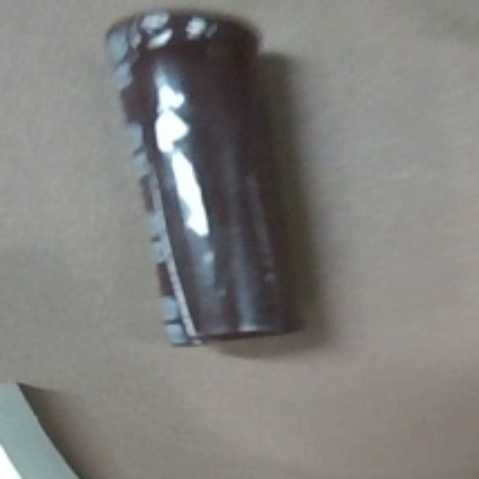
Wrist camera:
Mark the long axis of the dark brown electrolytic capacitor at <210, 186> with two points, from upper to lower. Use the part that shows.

<180, 11> and <235, 339>

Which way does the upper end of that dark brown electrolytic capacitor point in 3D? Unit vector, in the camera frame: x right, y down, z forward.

x=-0.12, y=-0.98, z=0.13

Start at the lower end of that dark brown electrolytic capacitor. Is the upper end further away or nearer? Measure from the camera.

Further away.

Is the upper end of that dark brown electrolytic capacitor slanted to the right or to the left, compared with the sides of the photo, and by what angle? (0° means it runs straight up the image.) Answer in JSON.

{"direction": "left", "degrees": 10}

